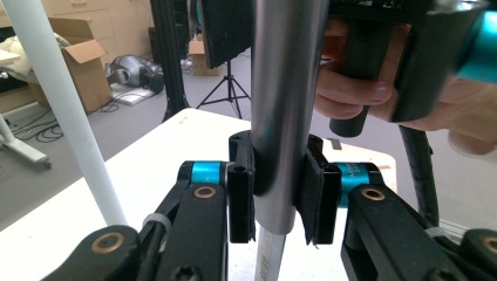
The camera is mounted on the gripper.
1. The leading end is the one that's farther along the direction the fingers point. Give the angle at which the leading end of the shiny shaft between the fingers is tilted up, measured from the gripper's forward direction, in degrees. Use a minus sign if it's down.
-72
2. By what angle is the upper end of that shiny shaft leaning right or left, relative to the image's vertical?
6° right
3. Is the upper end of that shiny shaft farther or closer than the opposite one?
closer
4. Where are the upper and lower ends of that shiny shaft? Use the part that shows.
(293, 0) and (269, 233)
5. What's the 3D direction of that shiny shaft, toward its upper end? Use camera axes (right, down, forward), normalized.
(0.02, -0.82, -0.58)
